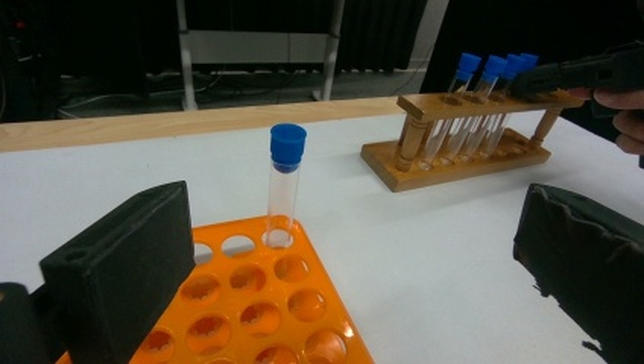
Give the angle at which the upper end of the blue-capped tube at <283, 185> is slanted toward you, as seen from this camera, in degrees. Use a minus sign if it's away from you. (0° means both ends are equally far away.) 40
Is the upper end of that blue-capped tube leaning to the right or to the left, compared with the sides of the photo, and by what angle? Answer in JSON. {"direction": "right", "degrees": 6}
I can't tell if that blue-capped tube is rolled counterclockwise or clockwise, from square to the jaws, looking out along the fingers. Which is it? CW
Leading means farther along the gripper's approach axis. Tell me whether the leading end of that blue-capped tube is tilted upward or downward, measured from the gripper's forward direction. Down
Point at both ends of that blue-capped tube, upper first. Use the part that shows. <289, 123> and <277, 247>
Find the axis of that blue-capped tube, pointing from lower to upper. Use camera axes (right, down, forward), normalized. [0.15, -0.79, -0.60]
